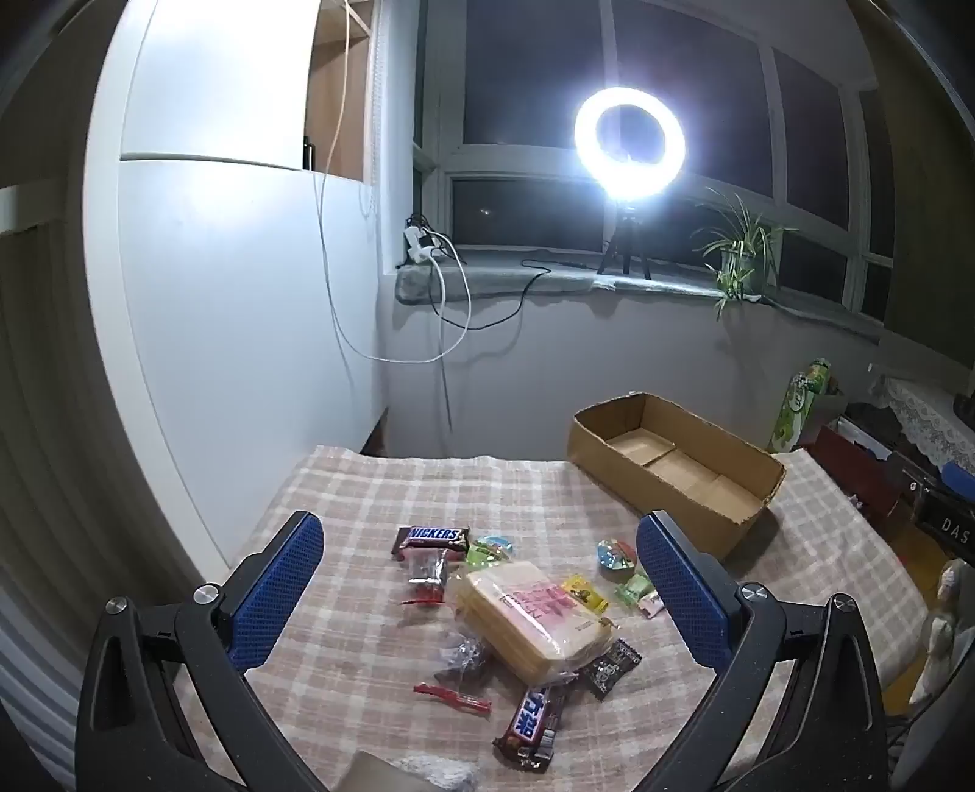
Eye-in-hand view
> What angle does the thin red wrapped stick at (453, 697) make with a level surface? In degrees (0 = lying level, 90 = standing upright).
4 degrees
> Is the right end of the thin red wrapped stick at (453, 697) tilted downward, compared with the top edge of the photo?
Yes
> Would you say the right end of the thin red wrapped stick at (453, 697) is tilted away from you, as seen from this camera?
No
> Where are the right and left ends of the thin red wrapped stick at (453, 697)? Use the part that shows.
(492, 709) and (415, 684)
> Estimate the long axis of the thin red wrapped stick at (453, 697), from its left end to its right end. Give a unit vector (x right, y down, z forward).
(0.95, 0.09, -0.31)
